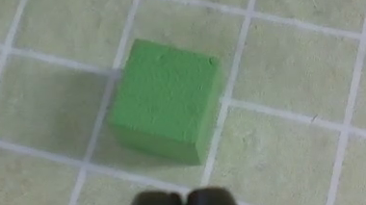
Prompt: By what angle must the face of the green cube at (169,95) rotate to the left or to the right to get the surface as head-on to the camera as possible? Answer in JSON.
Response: {"turn": "right", "degrees": 5}

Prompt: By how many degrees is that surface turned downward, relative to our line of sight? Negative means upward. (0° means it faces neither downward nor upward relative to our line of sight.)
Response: -18

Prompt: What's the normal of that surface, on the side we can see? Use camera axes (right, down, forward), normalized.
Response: [-0.07, -0.30, -0.95]

